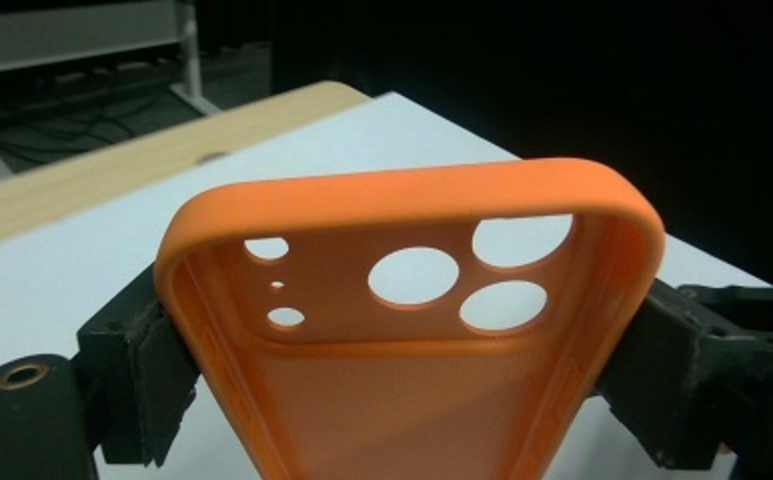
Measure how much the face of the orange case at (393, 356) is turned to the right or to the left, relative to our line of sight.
5 degrees right
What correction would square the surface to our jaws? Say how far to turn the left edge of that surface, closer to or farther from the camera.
Turn it 1 degree closer to the camera
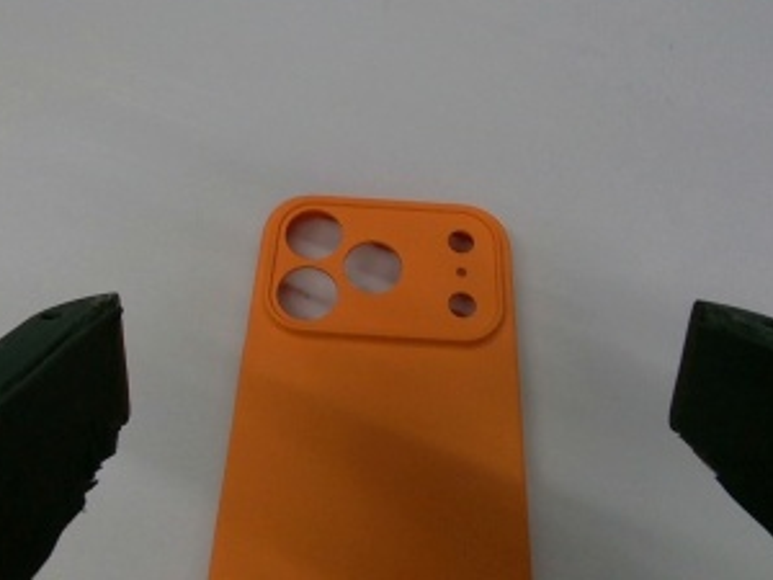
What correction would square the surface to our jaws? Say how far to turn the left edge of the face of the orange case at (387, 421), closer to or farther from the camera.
Turn it 2 degrees closer to the camera
